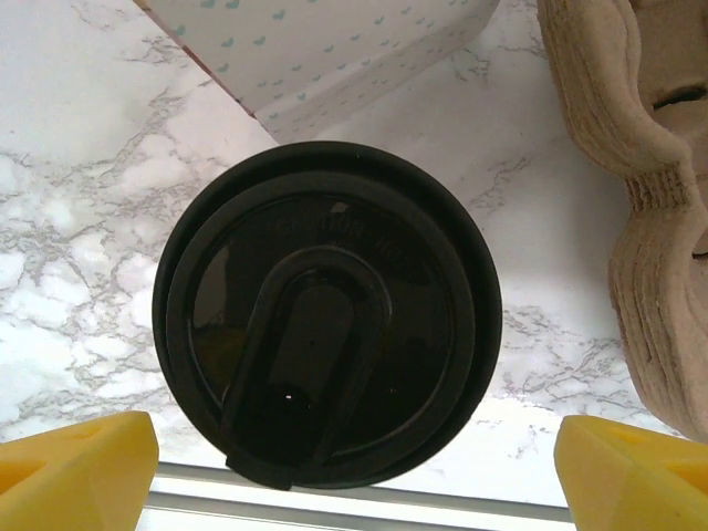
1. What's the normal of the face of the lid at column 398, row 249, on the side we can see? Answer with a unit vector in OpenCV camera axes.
[-0.08, 0.12, -0.99]
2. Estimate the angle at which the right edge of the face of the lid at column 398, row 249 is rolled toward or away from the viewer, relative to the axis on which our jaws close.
4° toward the viewer
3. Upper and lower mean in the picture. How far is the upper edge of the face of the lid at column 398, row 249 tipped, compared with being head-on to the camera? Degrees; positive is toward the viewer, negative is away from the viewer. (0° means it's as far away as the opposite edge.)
5
